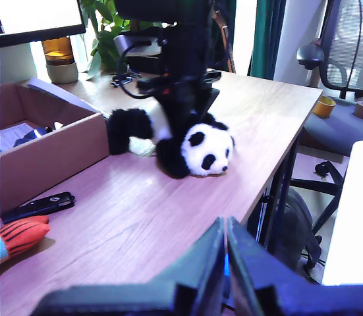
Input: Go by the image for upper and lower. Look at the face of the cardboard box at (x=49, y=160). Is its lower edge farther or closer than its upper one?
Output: Farther.
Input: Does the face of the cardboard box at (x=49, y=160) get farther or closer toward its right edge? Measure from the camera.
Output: Farther.
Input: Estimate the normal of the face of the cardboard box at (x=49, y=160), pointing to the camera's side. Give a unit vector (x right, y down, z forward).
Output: x=0.80, y=0.36, z=-0.48
